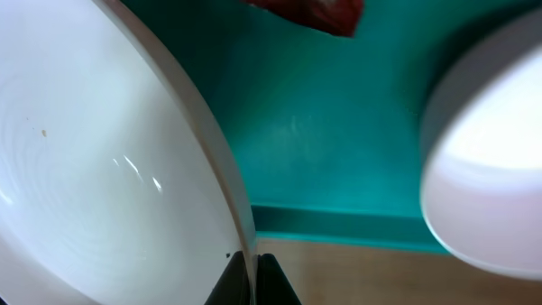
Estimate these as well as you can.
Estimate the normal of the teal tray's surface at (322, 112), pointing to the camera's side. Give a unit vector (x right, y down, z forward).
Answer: [-0.10, 0.56, -0.82]
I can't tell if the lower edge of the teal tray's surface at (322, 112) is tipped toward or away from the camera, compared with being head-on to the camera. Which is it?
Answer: Away from the camera.
